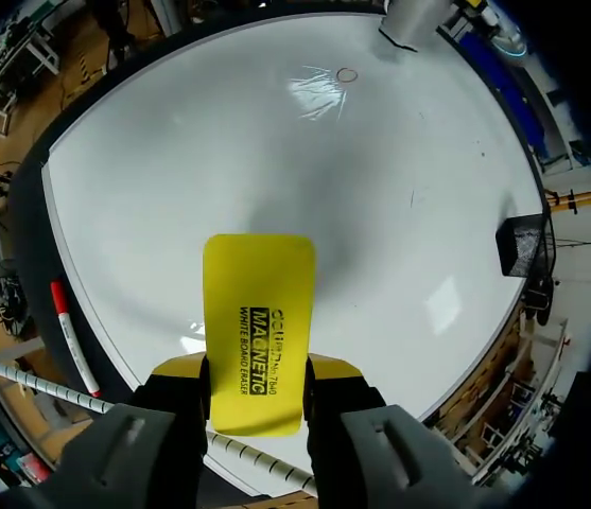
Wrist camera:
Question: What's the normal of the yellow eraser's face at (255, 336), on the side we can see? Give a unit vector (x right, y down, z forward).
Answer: [0.16, -0.08, -0.98]

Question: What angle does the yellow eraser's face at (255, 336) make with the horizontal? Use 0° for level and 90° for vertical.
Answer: 4°

